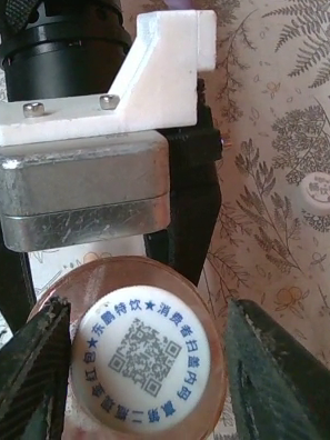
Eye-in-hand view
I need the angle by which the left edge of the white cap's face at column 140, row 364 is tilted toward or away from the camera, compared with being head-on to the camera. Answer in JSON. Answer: {"direction": "none", "degrees": 0}
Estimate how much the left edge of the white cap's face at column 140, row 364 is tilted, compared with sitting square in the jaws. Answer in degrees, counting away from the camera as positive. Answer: -1
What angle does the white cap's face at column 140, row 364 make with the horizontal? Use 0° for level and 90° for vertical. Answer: 20 degrees.
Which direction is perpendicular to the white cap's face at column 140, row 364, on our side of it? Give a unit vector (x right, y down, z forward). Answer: x=0.05, y=-0.04, z=-1.00
